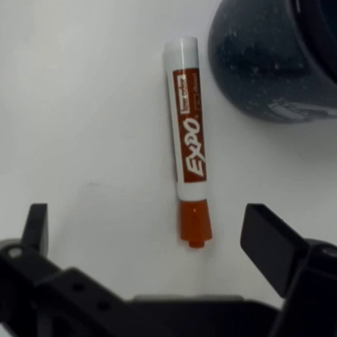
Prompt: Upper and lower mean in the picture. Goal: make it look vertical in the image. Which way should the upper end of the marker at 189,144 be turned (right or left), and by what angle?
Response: Turn it right by 4 deg.

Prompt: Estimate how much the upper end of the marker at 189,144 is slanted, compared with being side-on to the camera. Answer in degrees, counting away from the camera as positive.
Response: -1

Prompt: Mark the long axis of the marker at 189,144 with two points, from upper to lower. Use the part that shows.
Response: 181,37 and 197,247

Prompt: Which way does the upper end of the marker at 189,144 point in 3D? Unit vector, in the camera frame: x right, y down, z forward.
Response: x=-0.08, y=-0.99, z=-0.08

